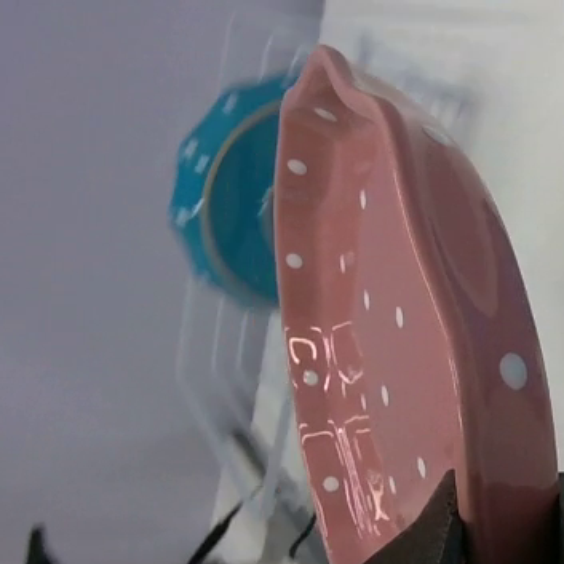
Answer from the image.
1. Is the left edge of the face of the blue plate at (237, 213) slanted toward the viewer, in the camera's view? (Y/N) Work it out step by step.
Normal (right, down, forward): (0.40, 0.34, -0.85)
Result: Y
